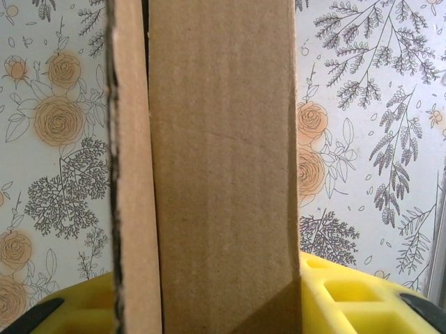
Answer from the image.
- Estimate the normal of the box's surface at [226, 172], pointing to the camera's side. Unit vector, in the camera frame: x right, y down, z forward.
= [0.05, 0.02, -1.00]
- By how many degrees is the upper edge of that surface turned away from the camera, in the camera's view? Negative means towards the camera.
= -2
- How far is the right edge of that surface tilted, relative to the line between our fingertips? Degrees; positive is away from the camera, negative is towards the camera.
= 4
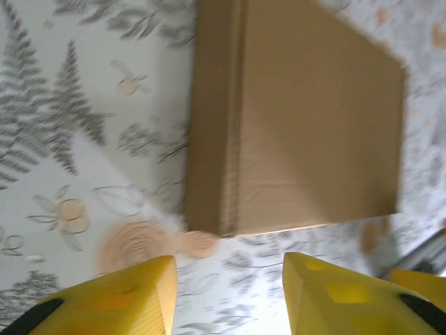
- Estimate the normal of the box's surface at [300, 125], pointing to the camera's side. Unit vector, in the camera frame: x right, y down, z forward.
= [0.60, 0.02, -0.80]
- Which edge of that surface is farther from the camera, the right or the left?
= Right.
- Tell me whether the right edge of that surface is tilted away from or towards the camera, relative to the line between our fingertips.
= Away.
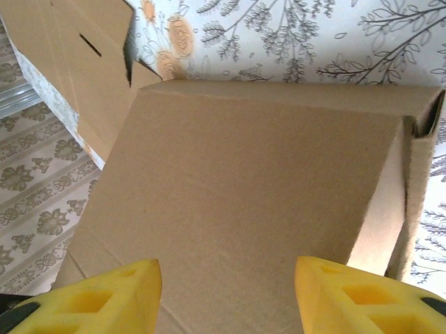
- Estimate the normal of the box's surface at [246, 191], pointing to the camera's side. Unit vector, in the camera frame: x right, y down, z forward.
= [-0.60, -0.30, -0.74]
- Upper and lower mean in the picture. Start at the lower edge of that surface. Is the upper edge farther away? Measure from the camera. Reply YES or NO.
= YES
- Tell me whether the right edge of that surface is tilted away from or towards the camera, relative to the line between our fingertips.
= Towards.
